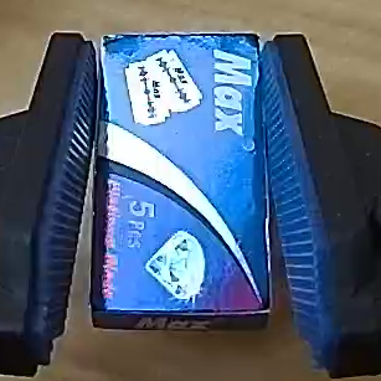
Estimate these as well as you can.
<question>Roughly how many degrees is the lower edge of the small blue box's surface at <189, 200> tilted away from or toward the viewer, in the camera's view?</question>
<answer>19 degrees toward the viewer.</answer>
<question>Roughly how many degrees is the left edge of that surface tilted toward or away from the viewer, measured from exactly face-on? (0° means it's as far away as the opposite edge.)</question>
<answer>3 degrees toward the viewer.</answer>
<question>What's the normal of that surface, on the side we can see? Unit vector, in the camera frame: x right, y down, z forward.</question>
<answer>x=0.06, y=-0.33, z=-0.94</answer>
